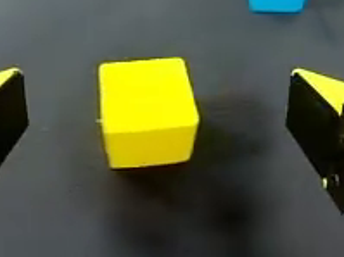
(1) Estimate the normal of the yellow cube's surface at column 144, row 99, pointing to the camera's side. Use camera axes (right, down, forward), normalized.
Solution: [0.05, -0.43, -0.90]
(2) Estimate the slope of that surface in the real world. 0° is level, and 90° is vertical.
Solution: 4 degrees.
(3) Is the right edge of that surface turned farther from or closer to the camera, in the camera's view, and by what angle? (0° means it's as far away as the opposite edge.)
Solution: 0 degrees.
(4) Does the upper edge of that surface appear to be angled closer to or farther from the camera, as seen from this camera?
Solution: Farther from the camera.
